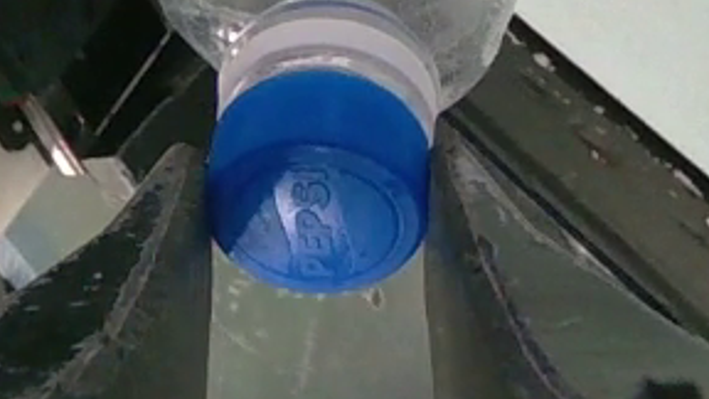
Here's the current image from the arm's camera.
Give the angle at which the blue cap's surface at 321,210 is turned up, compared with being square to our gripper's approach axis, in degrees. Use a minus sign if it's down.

28

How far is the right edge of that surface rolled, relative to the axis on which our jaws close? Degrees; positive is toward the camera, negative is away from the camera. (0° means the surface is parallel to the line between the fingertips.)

3

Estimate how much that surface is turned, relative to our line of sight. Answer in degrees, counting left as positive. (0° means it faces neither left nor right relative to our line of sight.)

5

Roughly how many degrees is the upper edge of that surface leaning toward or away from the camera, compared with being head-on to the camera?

32° toward the camera

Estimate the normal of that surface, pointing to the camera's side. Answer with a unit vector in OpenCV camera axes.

(-0.04, 0.52, -0.85)

